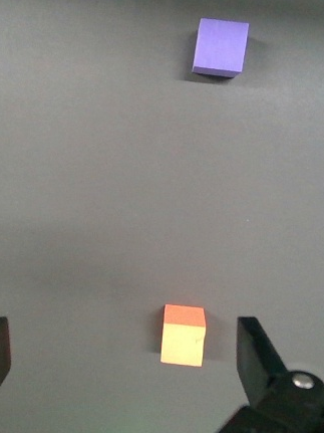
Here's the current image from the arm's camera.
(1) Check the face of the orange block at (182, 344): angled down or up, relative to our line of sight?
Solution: down
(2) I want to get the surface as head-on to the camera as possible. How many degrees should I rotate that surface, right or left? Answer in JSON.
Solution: {"turn": "left", "degrees": 2}
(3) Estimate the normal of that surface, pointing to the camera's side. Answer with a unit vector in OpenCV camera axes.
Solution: x=0.00, y=0.20, z=-0.98
